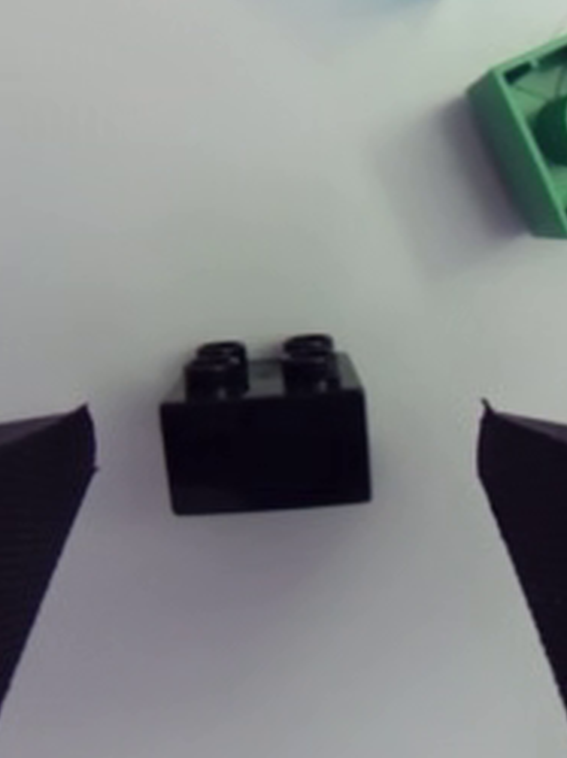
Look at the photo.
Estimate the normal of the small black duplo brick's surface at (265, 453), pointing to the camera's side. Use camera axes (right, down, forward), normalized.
[-0.04, 0.22, -0.97]

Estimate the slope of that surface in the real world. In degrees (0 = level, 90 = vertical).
2°

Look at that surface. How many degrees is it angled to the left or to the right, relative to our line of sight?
4° to the left

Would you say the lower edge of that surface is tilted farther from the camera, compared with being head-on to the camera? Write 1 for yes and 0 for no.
1

